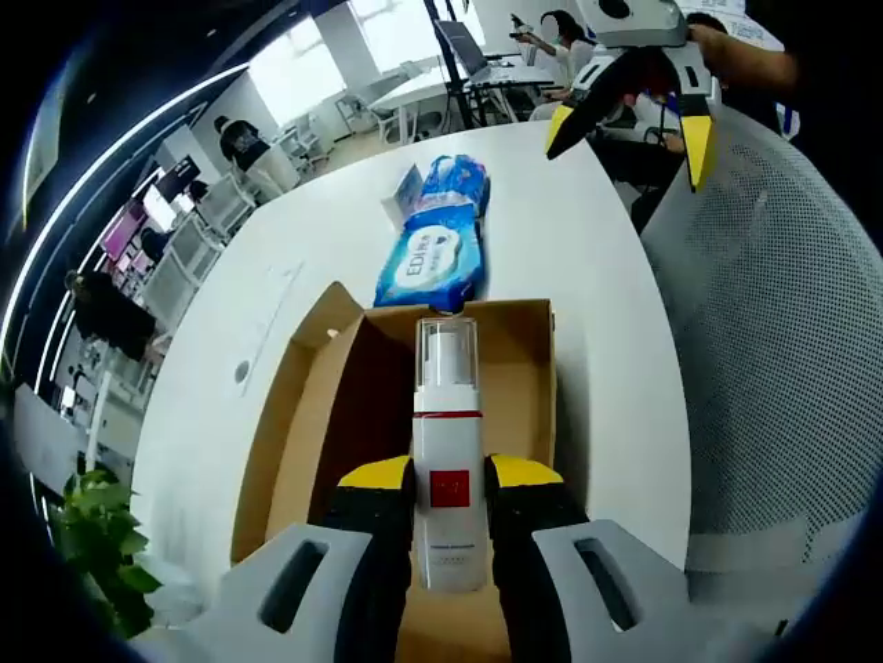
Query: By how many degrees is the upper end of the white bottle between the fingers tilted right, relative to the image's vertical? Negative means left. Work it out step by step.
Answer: Ends: upper x=444, y=318; lower x=452, y=591
Result: -2
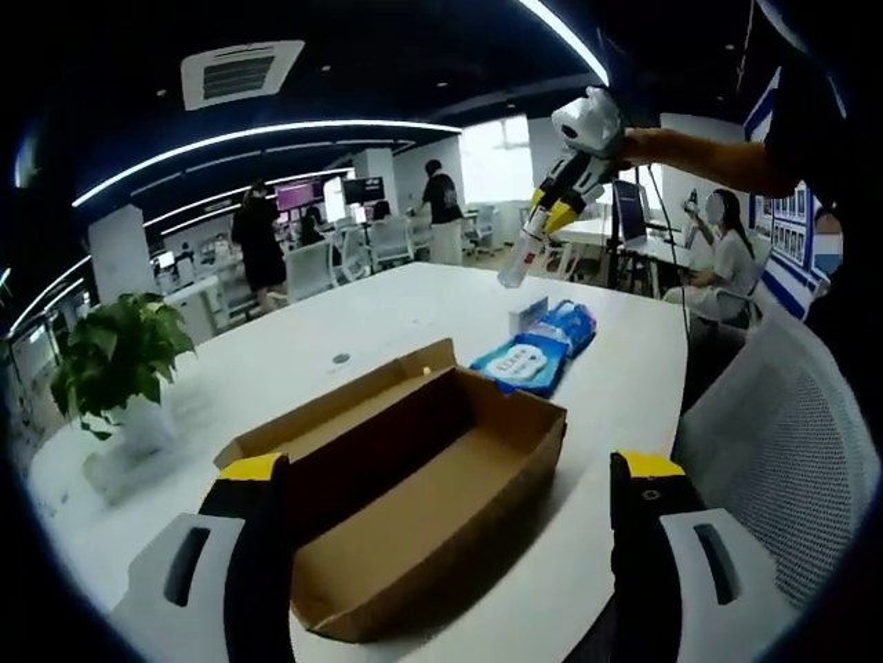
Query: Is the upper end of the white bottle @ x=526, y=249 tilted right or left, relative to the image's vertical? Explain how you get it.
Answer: Ends: upper x=544, y=210; lower x=508, y=287
Result: Right
